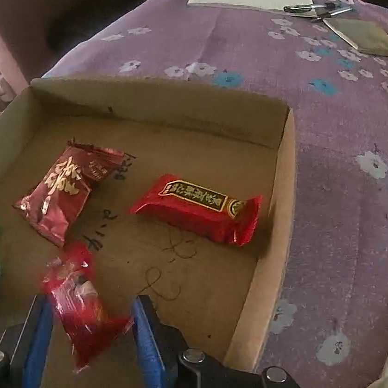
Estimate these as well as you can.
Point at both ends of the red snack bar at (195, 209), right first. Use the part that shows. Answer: (254, 229) and (135, 189)
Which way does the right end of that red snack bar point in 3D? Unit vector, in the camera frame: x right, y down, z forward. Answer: [0.91, 0.27, -0.32]
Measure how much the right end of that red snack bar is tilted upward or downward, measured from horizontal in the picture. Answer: downward by 19°
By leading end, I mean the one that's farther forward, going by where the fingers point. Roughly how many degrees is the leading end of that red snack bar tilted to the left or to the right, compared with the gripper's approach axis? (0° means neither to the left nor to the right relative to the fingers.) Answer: to the left by 49°
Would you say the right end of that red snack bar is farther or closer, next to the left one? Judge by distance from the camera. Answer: closer
